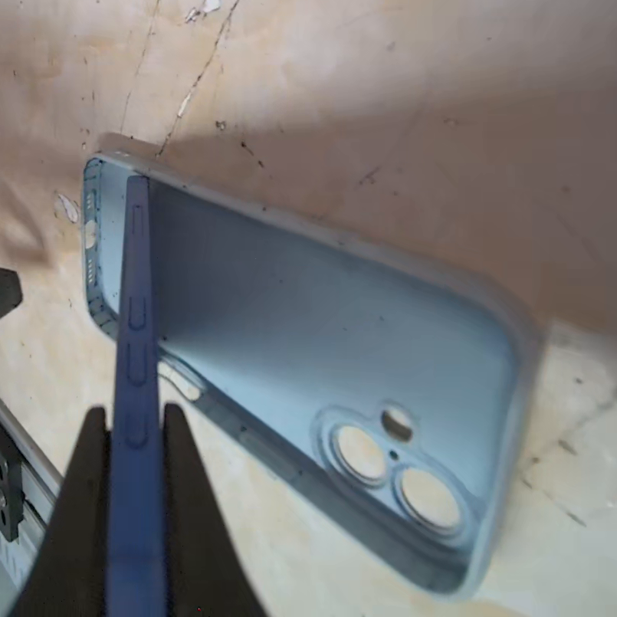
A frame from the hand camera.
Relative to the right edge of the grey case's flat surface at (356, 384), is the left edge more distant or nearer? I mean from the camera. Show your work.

Normal (right, down, forward): [-0.51, 0.40, -0.76]
Result: more distant

